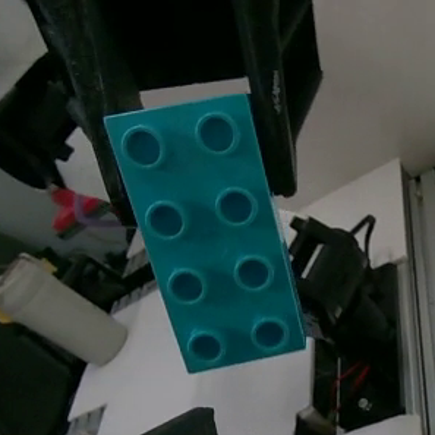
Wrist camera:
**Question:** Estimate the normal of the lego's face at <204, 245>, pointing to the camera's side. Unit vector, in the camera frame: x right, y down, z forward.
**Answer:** (-0.18, 0.01, -0.98)

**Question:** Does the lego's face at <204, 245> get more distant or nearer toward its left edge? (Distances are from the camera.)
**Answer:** More distant.

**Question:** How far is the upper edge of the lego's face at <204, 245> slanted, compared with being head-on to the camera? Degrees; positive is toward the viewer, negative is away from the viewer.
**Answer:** 3

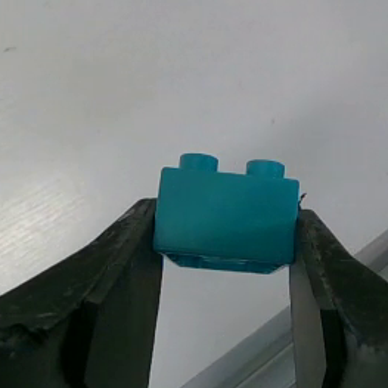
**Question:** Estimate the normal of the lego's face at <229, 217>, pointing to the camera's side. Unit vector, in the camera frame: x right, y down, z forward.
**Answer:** (-0.08, -0.10, -0.99)

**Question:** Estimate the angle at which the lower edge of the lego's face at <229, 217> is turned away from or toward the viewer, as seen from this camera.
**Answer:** 4 degrees toward the viewer.

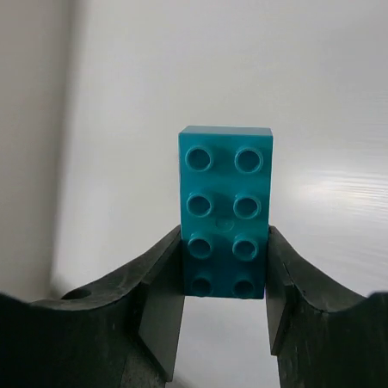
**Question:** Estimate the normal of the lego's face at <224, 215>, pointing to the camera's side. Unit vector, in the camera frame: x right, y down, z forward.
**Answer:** (-0.18, 0.28, -0.94)

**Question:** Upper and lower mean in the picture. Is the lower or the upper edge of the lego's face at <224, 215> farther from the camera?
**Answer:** The lower edge.

